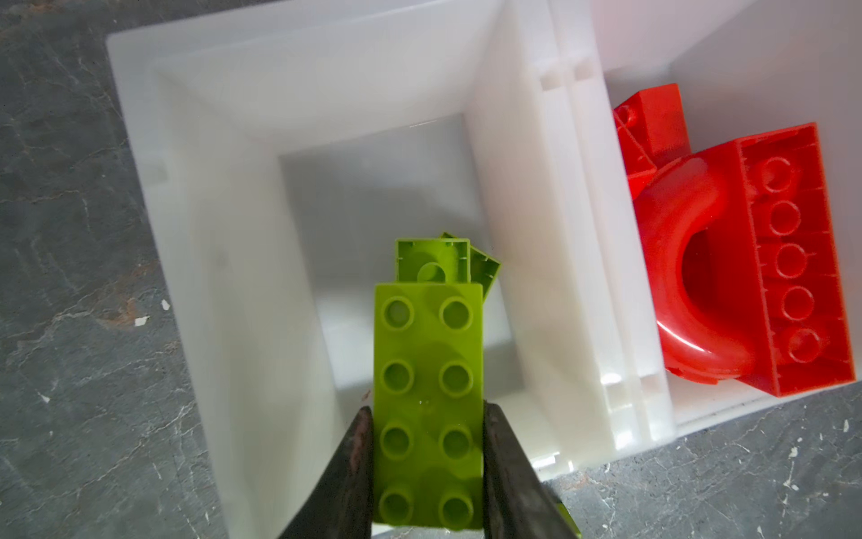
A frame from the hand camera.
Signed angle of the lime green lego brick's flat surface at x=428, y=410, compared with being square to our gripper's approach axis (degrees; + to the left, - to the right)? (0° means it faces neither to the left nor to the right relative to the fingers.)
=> 6
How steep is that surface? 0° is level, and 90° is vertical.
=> 10 deg
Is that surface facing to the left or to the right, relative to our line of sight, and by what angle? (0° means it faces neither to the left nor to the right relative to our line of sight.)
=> left by 5 deg
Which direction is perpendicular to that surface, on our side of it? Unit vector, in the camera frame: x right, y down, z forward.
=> x=-0.07, y=-0.08, z=-0.99
